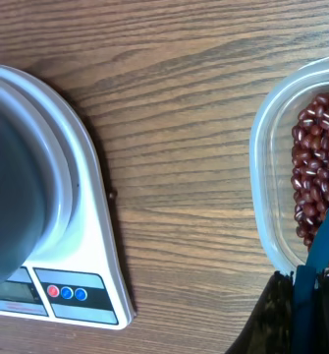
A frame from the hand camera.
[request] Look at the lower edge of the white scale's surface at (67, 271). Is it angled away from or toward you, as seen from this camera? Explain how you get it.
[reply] Normal (right, down, forward): x=-0.55, y=0.34, z=-0.76
Result: Away
